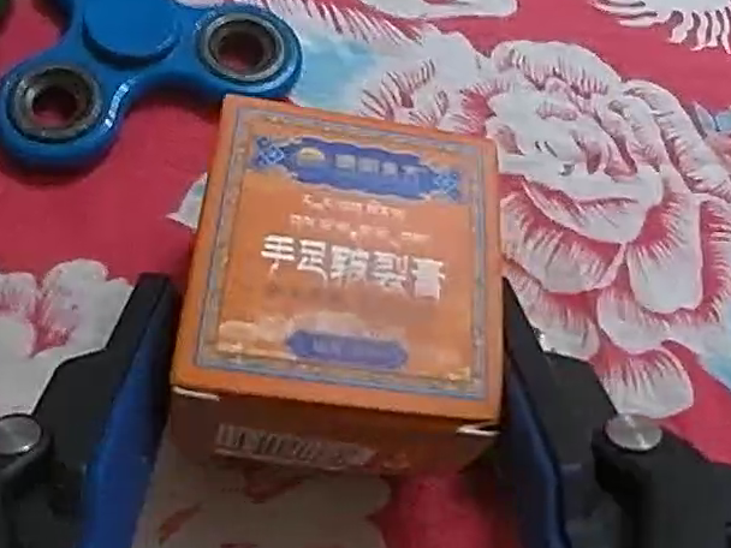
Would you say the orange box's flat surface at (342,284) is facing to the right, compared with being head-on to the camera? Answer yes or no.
yes

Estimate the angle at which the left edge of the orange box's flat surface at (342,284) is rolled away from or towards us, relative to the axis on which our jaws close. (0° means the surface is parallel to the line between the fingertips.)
8° towards us

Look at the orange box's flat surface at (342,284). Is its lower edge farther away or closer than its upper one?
closer

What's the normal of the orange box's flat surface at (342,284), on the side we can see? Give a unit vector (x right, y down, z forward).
x=0.19, y=-0.38, z=-0.91

